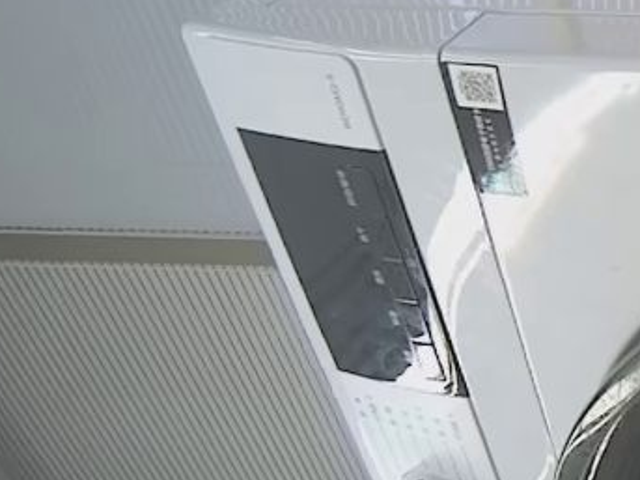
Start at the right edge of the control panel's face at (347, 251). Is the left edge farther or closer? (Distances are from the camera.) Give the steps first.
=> Normal (right, down, forward): [-0.59, 0.55, -0.59]
Result: farther
